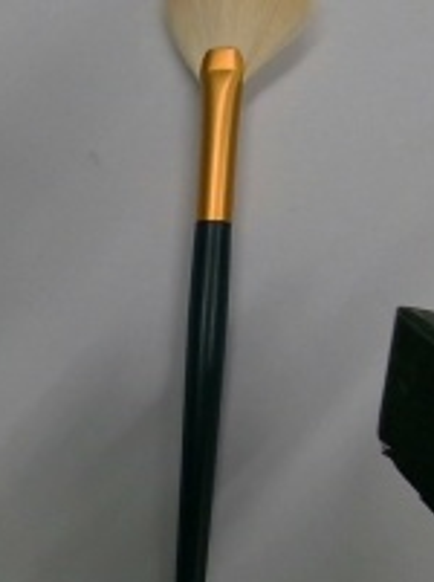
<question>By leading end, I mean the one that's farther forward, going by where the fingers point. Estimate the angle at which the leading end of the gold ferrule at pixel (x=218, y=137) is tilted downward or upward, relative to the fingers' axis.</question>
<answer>73 degrees up</answer>
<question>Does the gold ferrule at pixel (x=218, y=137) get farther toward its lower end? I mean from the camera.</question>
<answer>no</answer>
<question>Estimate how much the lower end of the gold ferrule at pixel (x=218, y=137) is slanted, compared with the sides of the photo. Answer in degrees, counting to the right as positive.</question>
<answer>-3</answer>
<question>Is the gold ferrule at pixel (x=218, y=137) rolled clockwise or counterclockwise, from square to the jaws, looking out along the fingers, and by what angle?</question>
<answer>3 degrees CW</answer>
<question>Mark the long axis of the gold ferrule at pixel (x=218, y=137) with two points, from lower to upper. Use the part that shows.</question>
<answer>(x=214, y=221) and (x=223, y=47)</answer>
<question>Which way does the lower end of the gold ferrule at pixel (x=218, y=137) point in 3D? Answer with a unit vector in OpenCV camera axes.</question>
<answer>[-0.05, 1.00, -0.08]</answer>
